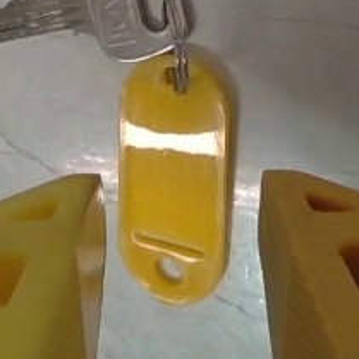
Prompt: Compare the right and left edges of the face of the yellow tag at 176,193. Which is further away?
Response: left

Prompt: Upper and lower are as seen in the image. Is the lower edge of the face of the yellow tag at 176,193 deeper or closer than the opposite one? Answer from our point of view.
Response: deeper

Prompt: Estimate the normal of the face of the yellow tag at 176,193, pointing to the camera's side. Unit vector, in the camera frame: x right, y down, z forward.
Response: x=-0.40, y=0.38, z=-0.84

